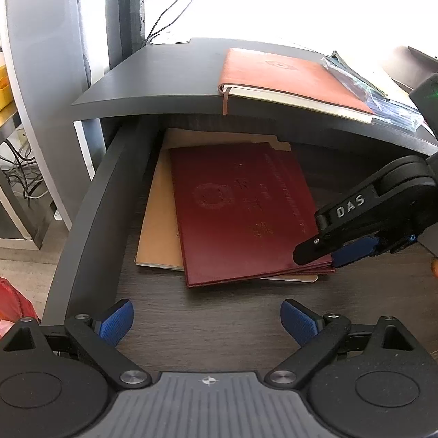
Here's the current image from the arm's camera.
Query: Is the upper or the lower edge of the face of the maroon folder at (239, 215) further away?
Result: Upper
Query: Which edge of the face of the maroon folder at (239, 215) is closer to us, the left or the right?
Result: Left
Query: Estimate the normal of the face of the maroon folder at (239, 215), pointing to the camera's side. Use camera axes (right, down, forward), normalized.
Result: x=0.07, y=-0.66, z=-0.75
